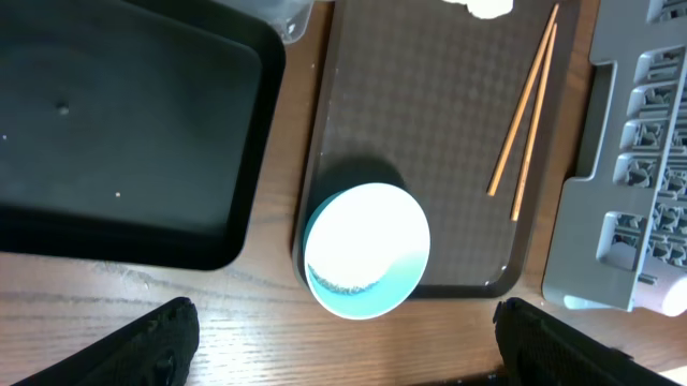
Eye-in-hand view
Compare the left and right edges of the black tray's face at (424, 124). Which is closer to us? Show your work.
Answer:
Normal (right, down, forward): x=0.40, y=0.13, z=-0.91
Result: left
